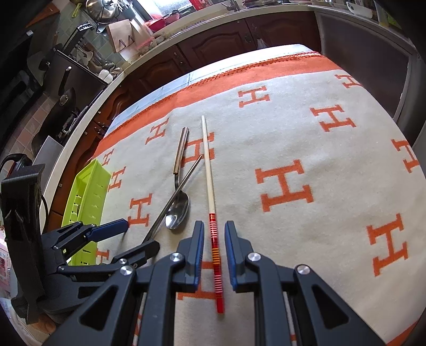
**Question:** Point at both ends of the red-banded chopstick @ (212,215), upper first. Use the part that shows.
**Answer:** (203,115) and (221,314)

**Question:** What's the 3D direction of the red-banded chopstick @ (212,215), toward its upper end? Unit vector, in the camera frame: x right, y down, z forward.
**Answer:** [-0.08, -0.81, 0.58]

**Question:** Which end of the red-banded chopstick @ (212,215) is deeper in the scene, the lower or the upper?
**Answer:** Upper

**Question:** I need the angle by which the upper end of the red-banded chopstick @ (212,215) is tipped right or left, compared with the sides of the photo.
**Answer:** Left by 5 degrees

